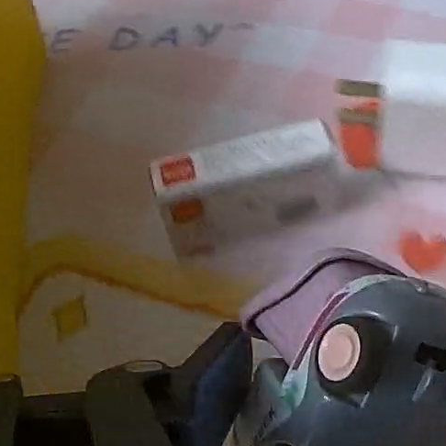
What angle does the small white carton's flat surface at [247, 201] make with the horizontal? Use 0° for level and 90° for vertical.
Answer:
87°
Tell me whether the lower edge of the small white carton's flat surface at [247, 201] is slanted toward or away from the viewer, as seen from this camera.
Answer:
away from the viewer
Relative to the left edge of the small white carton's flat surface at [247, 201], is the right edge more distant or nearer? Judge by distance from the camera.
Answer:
more distant
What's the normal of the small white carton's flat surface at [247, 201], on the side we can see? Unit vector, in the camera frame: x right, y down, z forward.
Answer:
[0.22, 0.73, -0.65]
